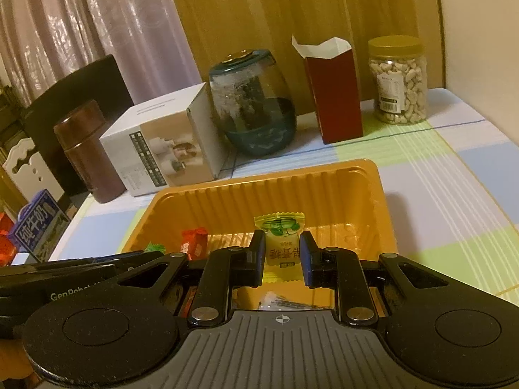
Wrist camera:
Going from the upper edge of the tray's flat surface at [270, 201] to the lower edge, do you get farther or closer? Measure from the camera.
Farther
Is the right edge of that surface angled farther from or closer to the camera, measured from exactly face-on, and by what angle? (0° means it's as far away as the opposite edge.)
14° closer to the camera
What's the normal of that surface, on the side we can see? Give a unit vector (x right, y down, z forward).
x=-0.25, y=0.47, z=-0.84
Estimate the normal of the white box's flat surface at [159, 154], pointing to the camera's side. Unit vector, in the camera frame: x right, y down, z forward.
x=-0.05, y=0.63, z=-0.77
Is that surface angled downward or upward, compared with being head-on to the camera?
Downward
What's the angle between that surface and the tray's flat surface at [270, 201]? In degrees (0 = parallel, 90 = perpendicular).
15°
